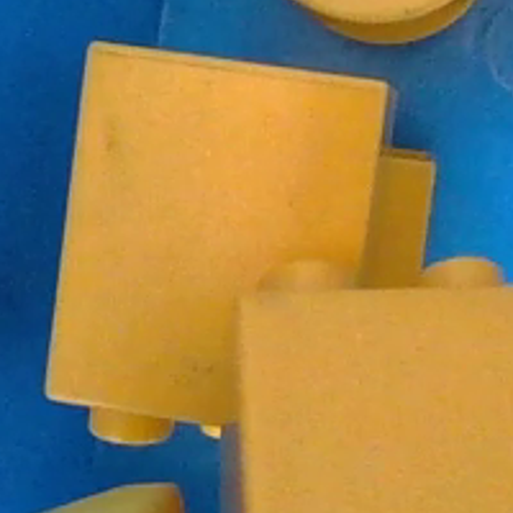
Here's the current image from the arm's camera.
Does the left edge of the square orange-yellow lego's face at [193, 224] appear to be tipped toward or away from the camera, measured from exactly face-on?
Away from the camera
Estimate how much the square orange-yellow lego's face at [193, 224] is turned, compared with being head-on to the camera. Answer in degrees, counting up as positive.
-3
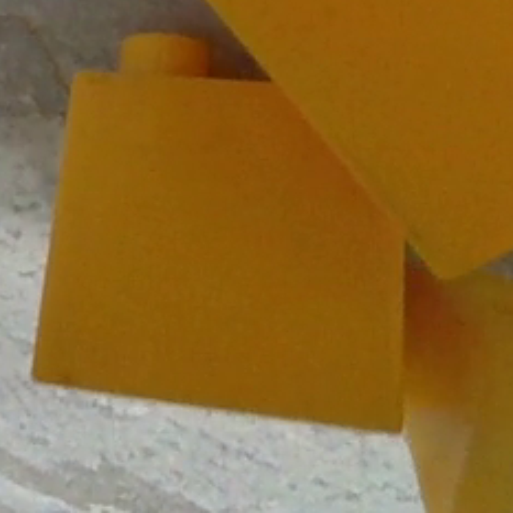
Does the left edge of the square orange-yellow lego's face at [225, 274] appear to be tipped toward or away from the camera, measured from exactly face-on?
Away from the camera
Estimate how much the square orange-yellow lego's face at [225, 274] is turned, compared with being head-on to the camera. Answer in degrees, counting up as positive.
-5
